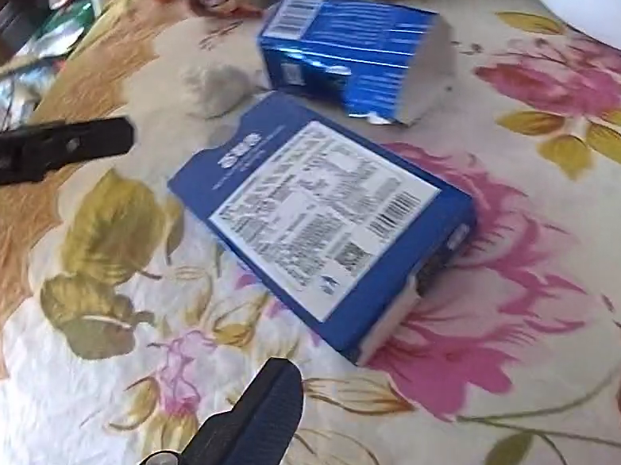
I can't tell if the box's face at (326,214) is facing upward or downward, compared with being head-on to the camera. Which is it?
upward
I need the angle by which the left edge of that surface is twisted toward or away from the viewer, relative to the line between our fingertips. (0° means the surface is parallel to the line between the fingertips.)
5 degrees away from the viewer
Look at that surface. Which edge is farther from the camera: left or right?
the left edge
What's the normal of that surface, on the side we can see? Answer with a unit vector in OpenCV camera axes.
[-0.36, -0.52, -0.77]
